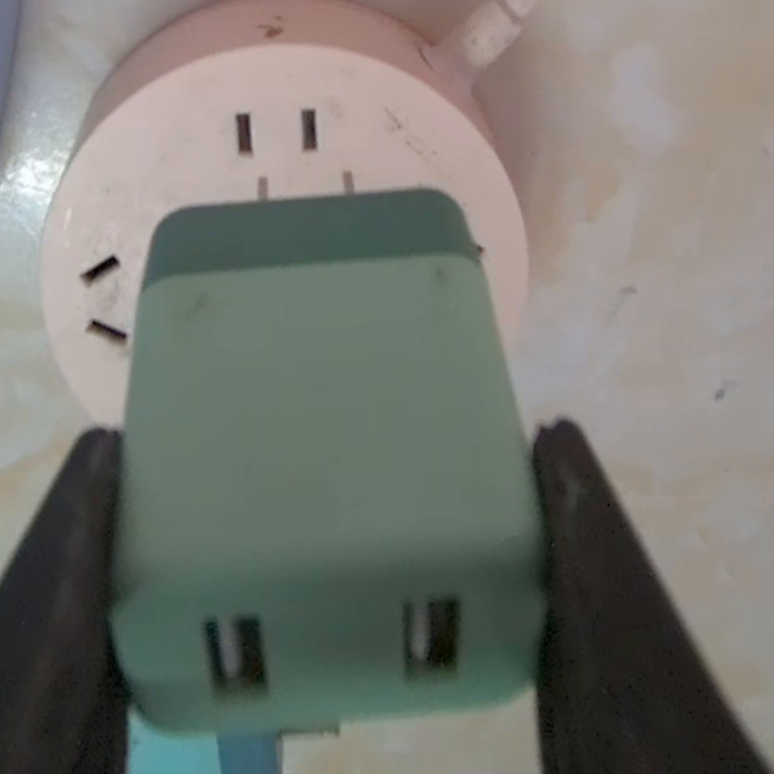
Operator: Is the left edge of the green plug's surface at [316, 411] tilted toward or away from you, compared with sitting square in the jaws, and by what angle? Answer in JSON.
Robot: {"direction": "away", "degrees": 2}
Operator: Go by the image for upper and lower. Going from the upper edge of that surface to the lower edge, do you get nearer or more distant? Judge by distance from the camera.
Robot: Nearer.
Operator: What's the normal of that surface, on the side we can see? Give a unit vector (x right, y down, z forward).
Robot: x=0.02, y=-0.62, z=-0.78
